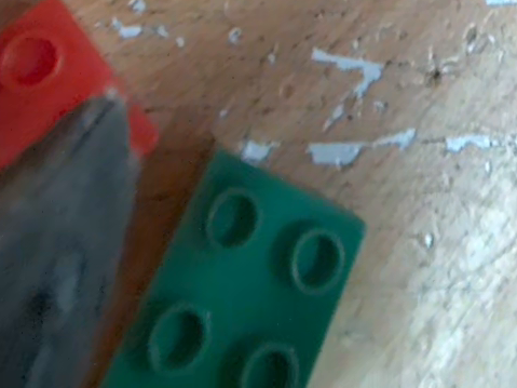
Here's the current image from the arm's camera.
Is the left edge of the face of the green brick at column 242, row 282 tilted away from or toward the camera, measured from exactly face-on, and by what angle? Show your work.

Normal (right, down, forward): [0.01, 0.20, -0.98]
Result: 0°

